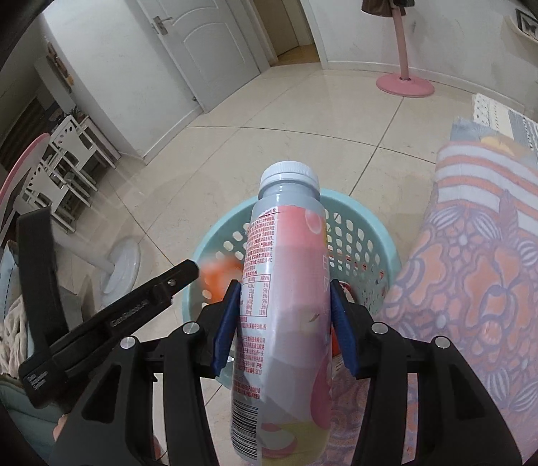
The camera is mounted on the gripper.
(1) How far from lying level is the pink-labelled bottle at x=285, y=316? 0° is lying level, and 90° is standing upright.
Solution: 0°
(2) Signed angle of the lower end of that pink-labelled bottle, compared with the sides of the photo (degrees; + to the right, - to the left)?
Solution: -2
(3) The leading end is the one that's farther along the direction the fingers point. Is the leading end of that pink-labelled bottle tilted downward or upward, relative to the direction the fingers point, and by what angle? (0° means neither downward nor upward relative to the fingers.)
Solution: upward by 44°
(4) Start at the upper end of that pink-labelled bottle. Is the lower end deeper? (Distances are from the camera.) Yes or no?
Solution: no
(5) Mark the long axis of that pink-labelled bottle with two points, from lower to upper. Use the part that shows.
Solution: x=281, y=465 and x=289, y=161
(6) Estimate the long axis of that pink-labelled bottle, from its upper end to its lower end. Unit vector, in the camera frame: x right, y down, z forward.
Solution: (-0.07, 0.85, -0.52)
